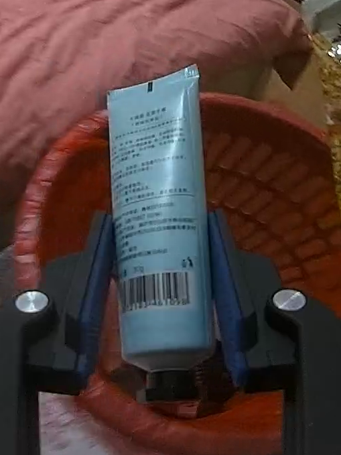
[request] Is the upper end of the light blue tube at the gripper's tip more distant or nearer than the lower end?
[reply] more distant
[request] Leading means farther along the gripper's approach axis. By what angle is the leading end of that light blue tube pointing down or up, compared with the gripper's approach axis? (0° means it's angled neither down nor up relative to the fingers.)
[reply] 41° up
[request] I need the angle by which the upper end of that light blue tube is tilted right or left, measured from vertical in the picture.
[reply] 1° left
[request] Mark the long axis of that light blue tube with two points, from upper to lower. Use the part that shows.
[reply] column 156, row 66 and column 159, row 371
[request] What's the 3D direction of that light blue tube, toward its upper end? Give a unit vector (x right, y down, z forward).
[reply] x=-0.02, y=-0.94, z=0.34
